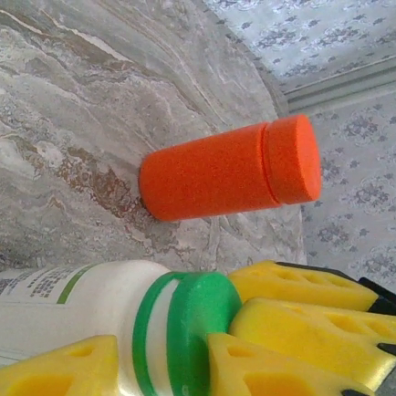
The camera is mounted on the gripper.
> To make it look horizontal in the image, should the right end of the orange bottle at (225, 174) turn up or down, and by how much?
turn it 12° down
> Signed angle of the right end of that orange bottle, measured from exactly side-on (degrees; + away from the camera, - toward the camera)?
-26
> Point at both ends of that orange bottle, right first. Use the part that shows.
(319, 154) and (139, 191)
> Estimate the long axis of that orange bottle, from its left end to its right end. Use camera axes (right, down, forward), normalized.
x=0.86, y=-0.14, z=-0.49
